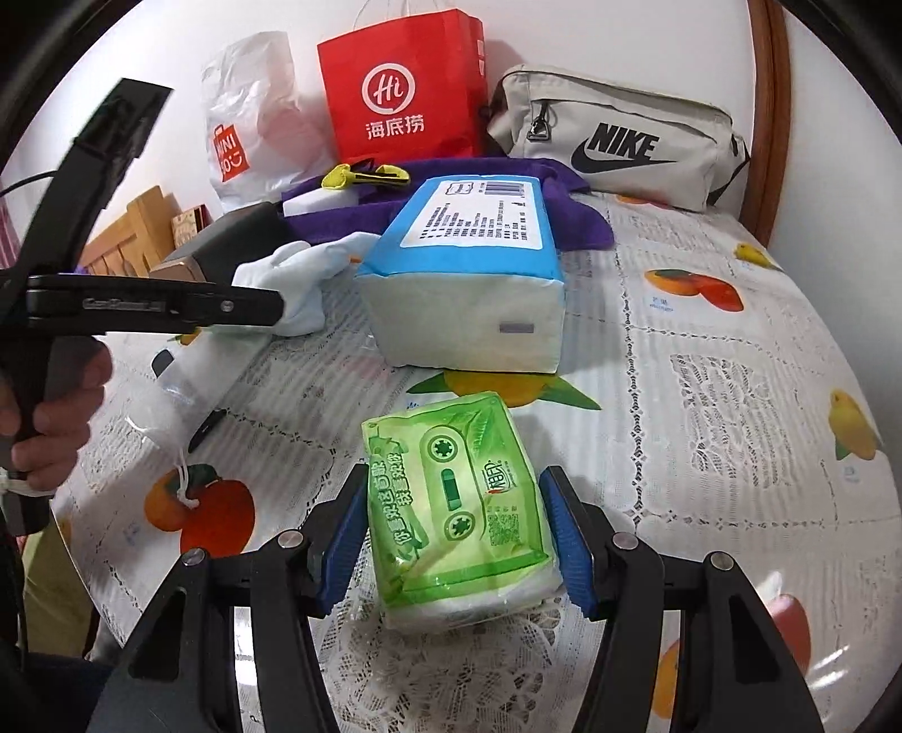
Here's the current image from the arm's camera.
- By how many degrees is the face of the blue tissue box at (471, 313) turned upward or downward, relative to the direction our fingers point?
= 33° down
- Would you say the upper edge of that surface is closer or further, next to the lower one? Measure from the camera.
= Closer
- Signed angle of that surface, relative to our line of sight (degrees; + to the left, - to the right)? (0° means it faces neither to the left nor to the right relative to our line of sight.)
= 7
